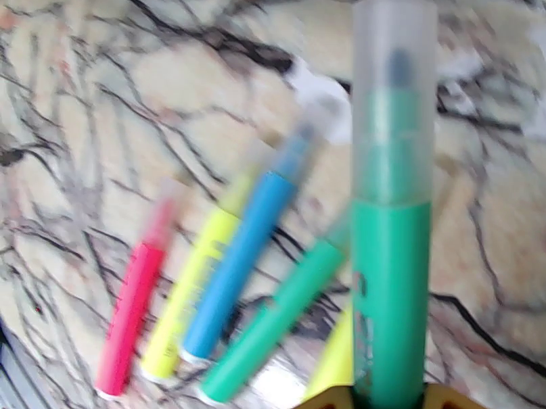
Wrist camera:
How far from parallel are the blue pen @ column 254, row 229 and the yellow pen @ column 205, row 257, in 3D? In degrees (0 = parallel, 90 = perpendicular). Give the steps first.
Ends: upper column 328, row 95; lower column 189, row 362
Axis, lower to upper (right, down, forward): (0.48, -0.88, 0.00)
Other ends: upper column 271, row 134; lower column 148, row 379
Other axis, lower to upper: (0.49, -0.87, -0.04)
Result: 2°
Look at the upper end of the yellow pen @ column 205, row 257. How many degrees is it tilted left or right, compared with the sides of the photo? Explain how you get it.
Ends: upper column 271, row 134; lower column 148, row 379
Result: right by 27°
